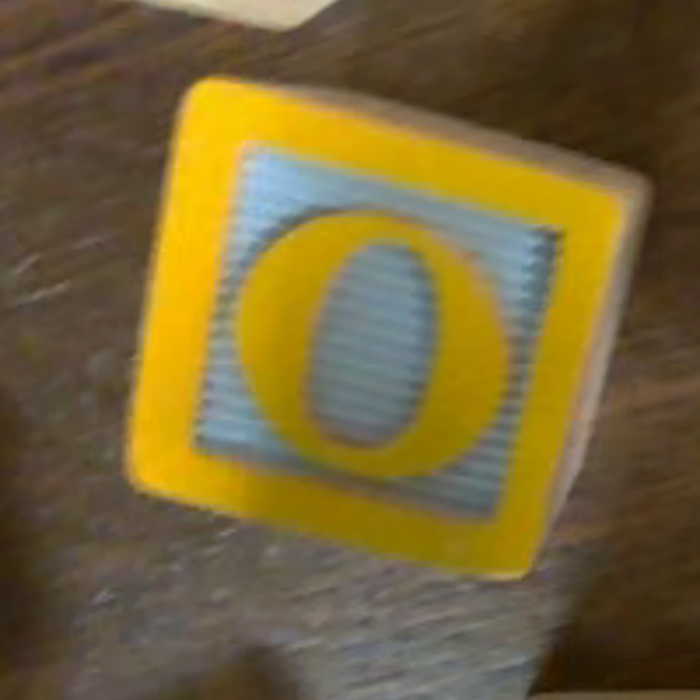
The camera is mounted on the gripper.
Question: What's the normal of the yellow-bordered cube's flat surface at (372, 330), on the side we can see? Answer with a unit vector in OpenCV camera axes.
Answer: (-0.31, 0.18, -0.93)

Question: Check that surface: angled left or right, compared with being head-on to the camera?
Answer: left

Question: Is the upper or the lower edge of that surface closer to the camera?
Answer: upper

